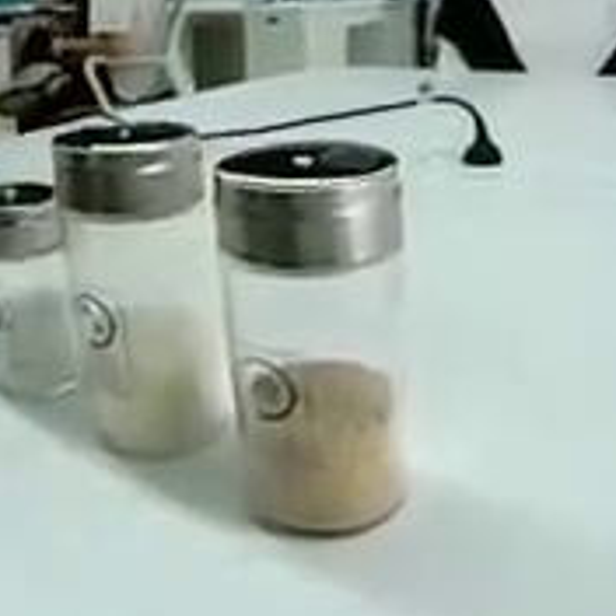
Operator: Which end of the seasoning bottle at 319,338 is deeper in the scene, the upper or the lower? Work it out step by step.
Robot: Ends: upper 317,141; lower 323,533
Axis, lower to upper (right, down, forward): (-0.01, -0.90, -0.44)
Result: the lower end
